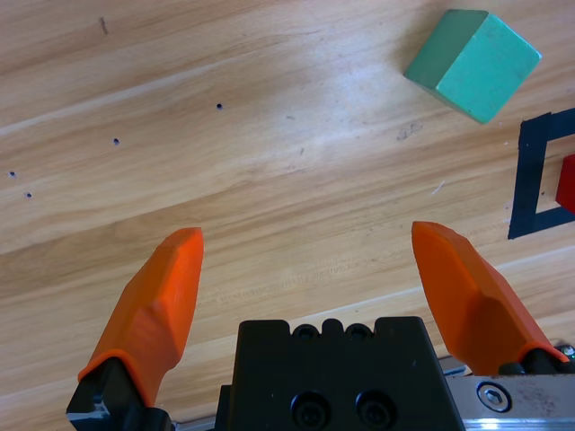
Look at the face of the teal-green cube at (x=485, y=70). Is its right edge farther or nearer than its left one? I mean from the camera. Farther.
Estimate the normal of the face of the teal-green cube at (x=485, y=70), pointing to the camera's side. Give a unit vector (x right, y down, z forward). [0.09, 0.52, -0.85]
